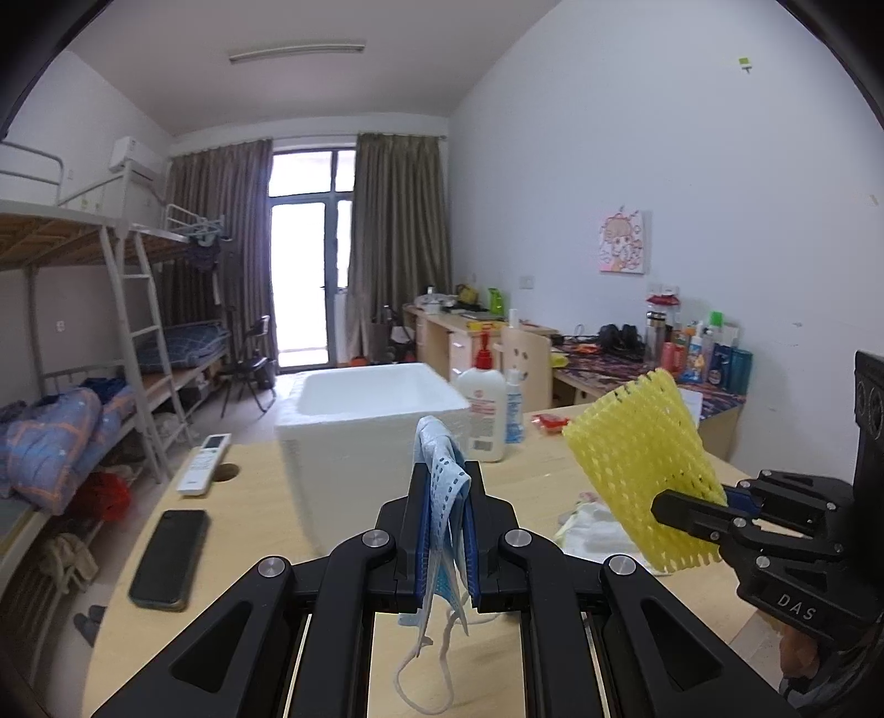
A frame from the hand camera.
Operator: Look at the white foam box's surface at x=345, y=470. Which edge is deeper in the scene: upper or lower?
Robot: lower
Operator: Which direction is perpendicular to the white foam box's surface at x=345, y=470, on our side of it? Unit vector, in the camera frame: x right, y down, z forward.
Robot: [0.30, 0.22, -0.93]
